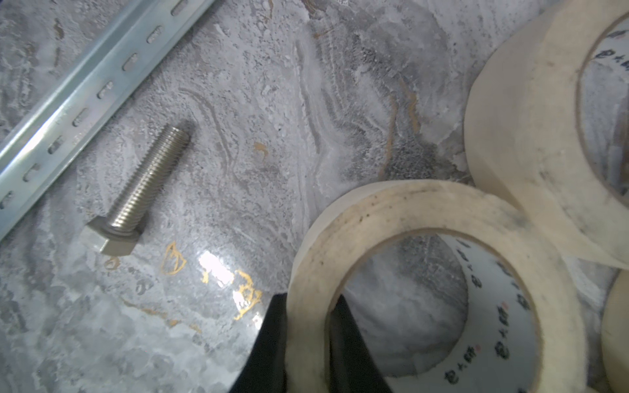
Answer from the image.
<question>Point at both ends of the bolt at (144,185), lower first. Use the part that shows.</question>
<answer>(101,253) and (181,128)</answer>
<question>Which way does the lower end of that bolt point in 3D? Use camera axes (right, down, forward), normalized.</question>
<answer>(-0.49, 0.87, -0.10)</answer>
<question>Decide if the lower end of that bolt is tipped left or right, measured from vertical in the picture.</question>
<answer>Left.</answer>
